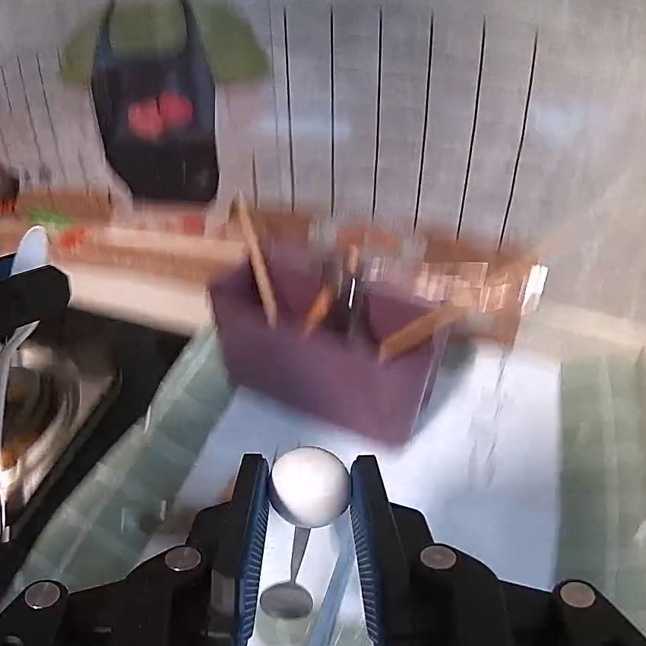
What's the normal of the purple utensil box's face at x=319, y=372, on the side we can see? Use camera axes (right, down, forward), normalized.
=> (-0.47, 0.58, -0.67)
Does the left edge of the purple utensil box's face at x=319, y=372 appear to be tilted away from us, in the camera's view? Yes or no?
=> Yes.
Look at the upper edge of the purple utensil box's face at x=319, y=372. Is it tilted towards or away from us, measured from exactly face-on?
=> Towards us.
